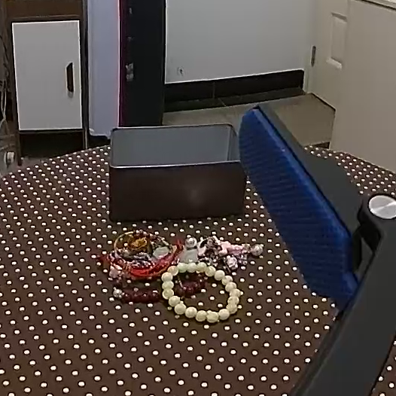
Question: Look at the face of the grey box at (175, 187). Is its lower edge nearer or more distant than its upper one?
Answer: More distant.

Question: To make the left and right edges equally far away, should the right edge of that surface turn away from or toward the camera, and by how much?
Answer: Turn it 8 degrees toward the camera.

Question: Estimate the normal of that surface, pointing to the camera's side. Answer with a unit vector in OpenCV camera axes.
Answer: x=0.16, y=0.56, z=-0.82

